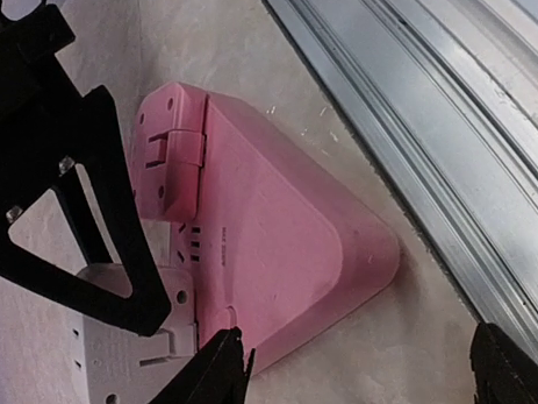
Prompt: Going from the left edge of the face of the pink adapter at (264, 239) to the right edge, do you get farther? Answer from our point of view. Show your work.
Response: Normal (right, down, forward): [-0.73, -0.07, -0.68]
Result: No

